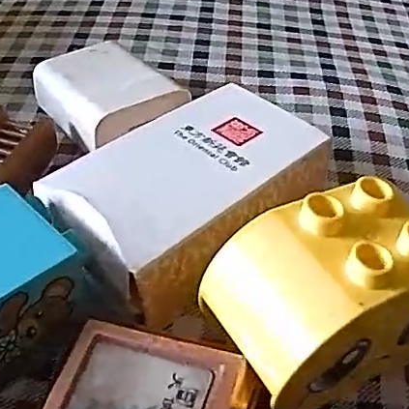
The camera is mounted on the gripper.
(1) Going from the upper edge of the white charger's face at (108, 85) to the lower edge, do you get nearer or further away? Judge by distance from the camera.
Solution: nearer
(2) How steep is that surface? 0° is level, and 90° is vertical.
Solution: 2°
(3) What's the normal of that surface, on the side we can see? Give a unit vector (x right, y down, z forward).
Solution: x=0.04, y=-0.75, z=-0.67
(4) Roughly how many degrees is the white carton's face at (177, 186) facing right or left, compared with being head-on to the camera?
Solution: right by 4°
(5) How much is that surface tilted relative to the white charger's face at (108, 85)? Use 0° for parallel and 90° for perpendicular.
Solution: 3°
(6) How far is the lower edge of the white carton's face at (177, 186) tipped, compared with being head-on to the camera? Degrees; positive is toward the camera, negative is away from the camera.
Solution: 48
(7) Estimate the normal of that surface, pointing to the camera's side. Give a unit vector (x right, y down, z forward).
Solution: x=0.08, y=-0.72, z=-0.68
